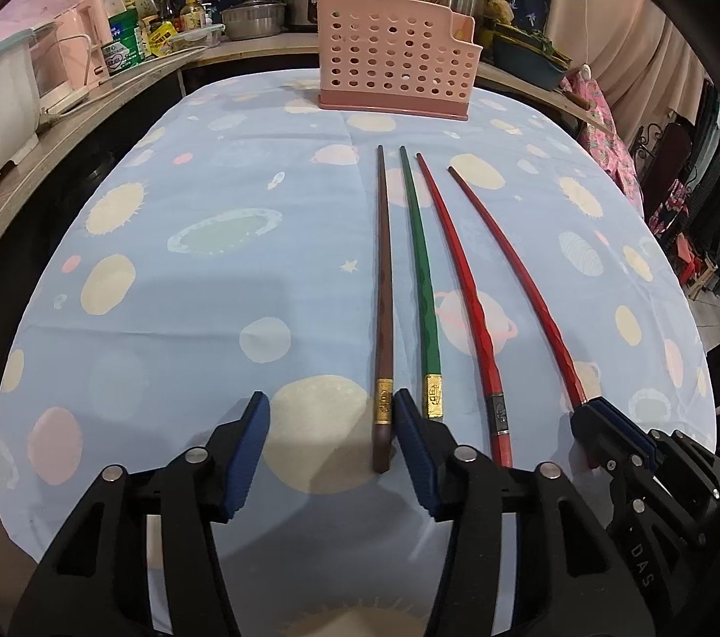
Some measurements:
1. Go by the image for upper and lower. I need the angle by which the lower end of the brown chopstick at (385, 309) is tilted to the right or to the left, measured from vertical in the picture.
0 deg
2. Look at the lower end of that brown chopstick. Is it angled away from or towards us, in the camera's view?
towards
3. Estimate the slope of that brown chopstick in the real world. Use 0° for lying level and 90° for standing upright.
0 deg
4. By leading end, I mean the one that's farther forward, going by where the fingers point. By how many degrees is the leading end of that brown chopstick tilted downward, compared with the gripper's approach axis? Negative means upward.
-45
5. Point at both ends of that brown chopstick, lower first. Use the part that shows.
(379, 473) and (379, 145)
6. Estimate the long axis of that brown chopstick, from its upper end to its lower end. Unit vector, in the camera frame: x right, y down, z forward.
x=-0.05, y=0.87, z=-0.50
